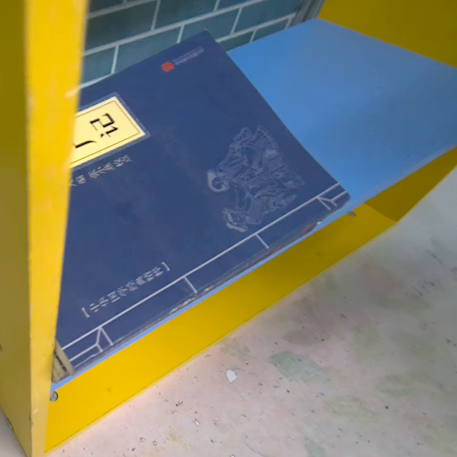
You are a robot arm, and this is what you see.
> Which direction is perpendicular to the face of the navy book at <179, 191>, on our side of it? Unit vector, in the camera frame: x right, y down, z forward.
(0.48, -0.51, -0.72)
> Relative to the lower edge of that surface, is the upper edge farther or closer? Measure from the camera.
farther
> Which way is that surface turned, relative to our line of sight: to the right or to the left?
to the right
